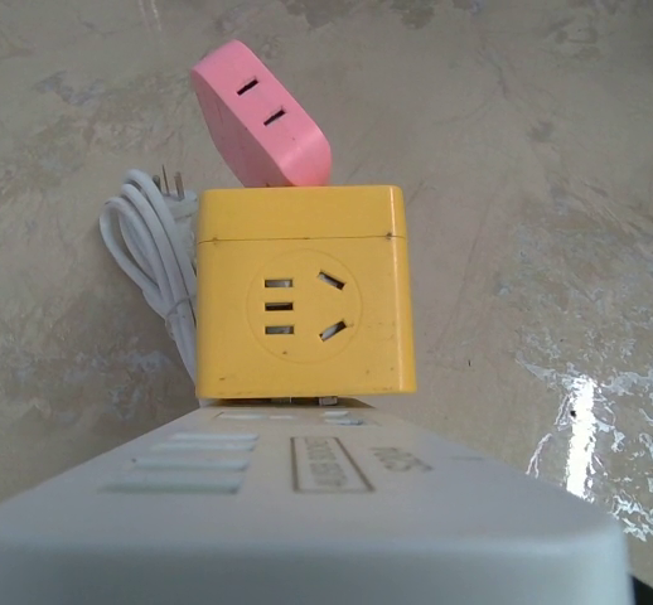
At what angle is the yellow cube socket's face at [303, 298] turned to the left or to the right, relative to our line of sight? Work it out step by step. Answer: Normal (right, down, forward): x=0.07, y=-0.18, z=-0.98
Result: To the right by 2 deg
